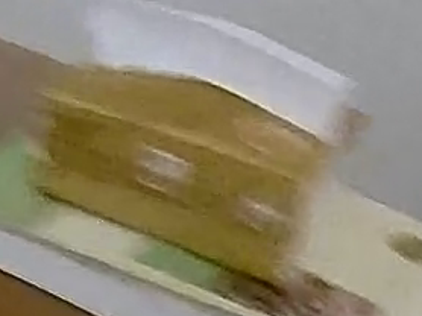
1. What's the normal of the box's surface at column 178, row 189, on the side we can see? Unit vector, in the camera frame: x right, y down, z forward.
(-0.38, 0.28, -0.88)
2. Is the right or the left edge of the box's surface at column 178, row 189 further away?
the left edge
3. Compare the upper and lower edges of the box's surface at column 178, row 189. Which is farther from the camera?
the lower edge
